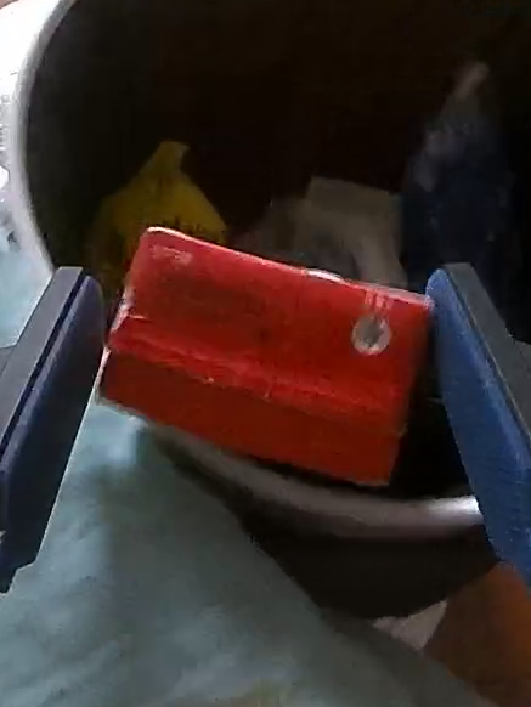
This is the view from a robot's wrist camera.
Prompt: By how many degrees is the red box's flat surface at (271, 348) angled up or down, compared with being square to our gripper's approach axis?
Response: Up by 33 deg

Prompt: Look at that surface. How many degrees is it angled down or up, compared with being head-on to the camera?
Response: Down by 2 deg

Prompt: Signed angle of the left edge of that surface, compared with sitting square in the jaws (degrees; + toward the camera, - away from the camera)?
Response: -4

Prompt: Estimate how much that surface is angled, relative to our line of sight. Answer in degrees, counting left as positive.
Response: 3

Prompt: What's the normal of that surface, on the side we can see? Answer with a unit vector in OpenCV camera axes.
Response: (-0.06, 0.04, -1.00)

